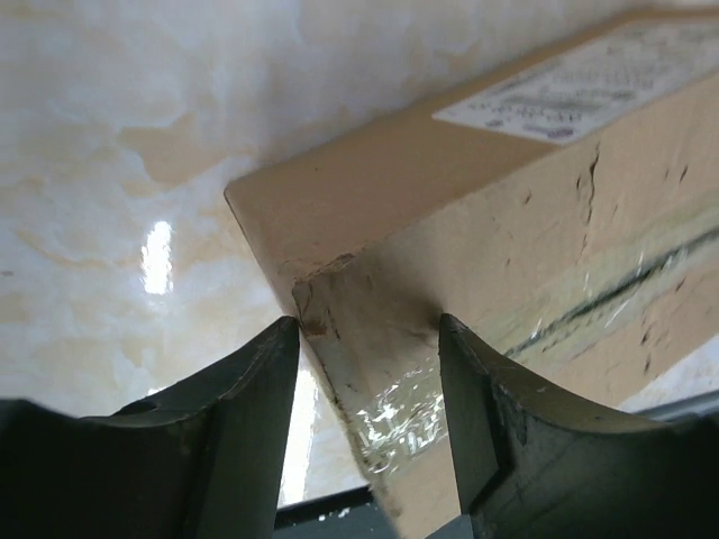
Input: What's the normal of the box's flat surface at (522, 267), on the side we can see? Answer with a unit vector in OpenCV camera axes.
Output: x=0.41, y=0.38, z=-0.83
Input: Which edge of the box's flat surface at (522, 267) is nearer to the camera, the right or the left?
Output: left
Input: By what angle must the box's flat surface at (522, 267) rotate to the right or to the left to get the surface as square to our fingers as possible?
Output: turn it left by 28°
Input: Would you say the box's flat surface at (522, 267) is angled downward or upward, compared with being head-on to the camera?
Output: down
